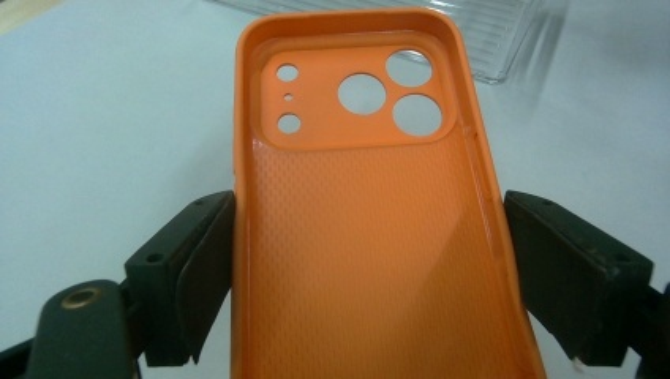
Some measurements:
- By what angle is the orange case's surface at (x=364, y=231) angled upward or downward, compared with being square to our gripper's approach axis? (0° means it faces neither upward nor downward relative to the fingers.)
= Up by 35°.
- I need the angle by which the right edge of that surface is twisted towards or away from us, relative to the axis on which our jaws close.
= Away by 1°.
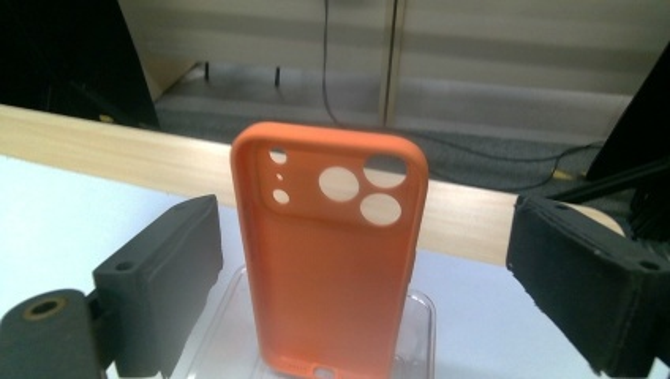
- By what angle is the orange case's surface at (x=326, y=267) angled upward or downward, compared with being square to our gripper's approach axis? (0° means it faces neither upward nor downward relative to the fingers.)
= Down by 13°.
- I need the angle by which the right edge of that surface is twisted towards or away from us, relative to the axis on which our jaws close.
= Towards by 11°.
